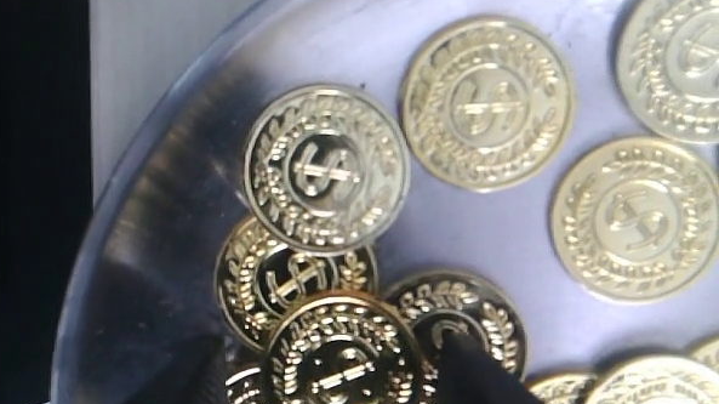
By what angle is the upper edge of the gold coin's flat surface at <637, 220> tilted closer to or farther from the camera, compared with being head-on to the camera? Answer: closer by 8°
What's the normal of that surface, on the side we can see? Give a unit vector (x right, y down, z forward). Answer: [-0.02, 0.10, -1.00]
